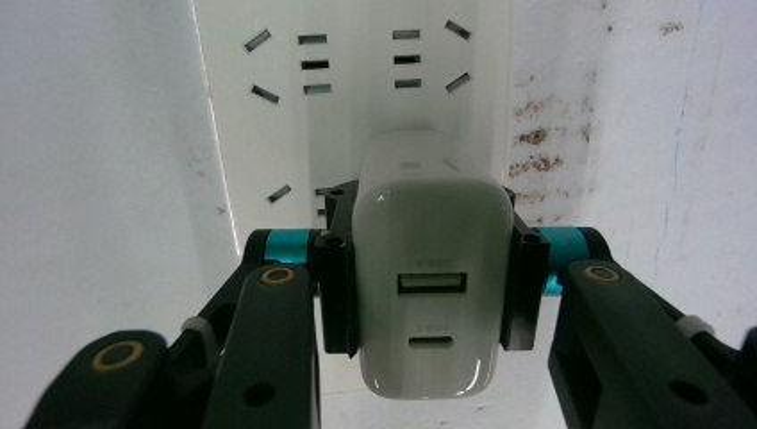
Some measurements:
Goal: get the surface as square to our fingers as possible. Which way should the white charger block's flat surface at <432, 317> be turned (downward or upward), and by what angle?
Turn it 2° up.
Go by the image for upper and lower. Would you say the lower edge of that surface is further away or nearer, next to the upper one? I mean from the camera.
Further away.
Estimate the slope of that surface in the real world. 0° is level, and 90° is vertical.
2°.
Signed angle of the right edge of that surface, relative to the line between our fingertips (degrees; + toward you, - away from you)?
-3
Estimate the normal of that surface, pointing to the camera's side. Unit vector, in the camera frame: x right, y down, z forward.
[0.05, 0.34, -0.94]
